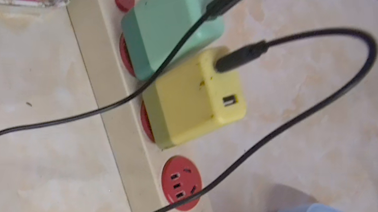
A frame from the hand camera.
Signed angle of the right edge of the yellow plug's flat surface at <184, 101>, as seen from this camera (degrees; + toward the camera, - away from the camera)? 34
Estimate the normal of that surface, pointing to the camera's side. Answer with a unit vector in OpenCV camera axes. [-0.55, 0.11, -0.83]
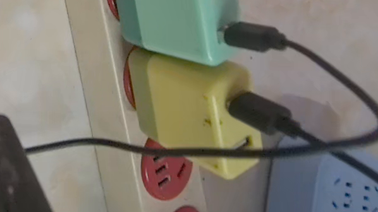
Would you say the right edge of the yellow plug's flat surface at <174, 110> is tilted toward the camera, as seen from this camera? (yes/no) Yes.
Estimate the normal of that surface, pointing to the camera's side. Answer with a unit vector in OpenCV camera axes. [-0.62, 0.39, -0.68]
